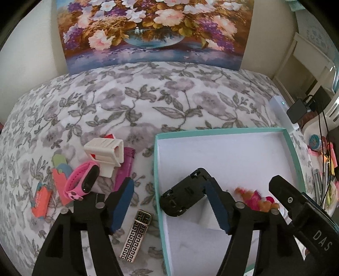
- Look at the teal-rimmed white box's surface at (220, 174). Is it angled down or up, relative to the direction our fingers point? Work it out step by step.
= Normal (right, down, forward): x=0.05, y=-0.48, z=-0.87
Fingers: x=-0.01, y=-0.21, z=0.98
Result: Up
